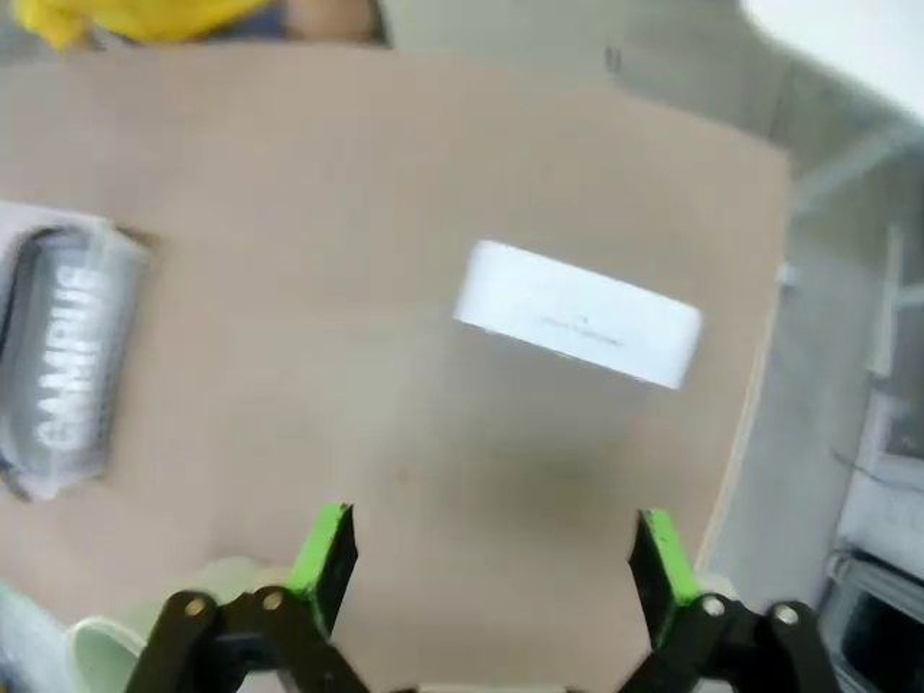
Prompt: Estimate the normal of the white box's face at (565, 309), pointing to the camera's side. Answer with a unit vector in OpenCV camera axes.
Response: (-0.09, -0.08, -0.99)

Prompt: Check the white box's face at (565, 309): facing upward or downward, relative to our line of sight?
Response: Up

